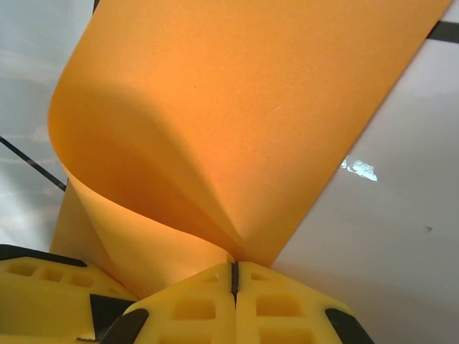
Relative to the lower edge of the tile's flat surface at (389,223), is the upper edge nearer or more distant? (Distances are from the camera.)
nearer
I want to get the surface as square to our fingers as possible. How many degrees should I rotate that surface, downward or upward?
turn it 21 deg downward
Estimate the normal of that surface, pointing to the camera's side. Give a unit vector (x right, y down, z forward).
[-0.52, 0.08, -0.85]
